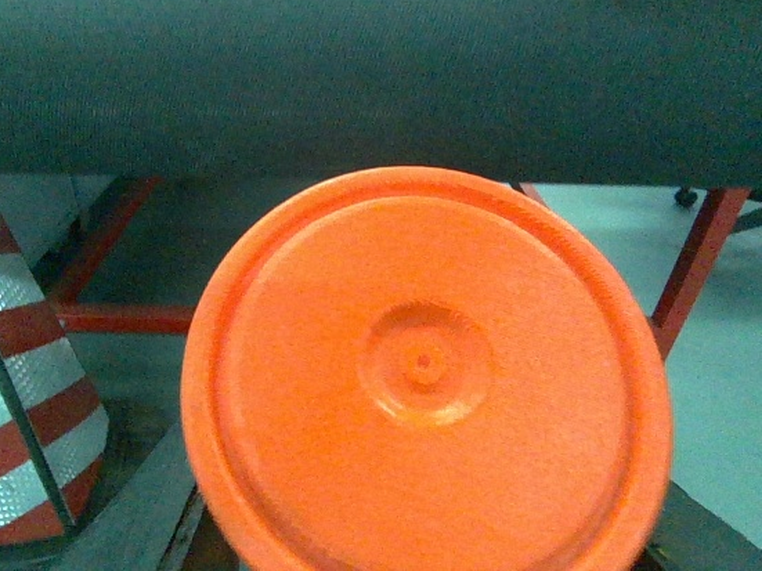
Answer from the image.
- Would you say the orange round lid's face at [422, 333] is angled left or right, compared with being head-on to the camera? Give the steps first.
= Normal (right, down, forward): (0.08, -0.01, -1.00)
Result: Right.
